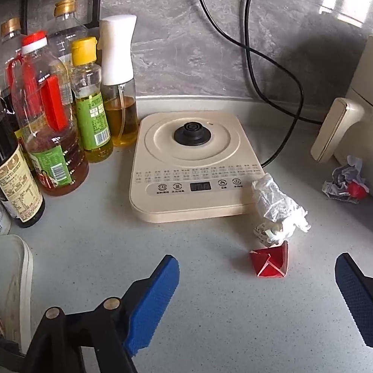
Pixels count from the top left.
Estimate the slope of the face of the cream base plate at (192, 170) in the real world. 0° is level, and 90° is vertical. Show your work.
Normal (right, down, forward): (-0.02, -0.70, -0.71)
Up: (-0.02, -0.71, -0.71)
Result: 0°
